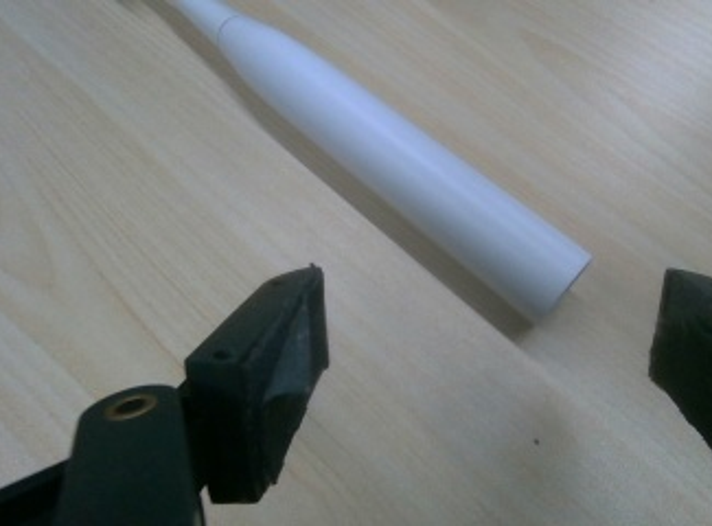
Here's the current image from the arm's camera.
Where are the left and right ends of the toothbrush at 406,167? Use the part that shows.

219,23 and 567,290

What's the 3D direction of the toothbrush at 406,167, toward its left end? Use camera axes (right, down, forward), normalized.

(-0.69, -0.61, 0.38)

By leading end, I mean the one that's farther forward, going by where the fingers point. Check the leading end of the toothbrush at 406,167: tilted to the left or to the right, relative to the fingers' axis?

To the left.

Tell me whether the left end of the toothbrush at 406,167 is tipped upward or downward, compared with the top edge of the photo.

Upward.

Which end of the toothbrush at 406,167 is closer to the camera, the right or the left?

The right end.

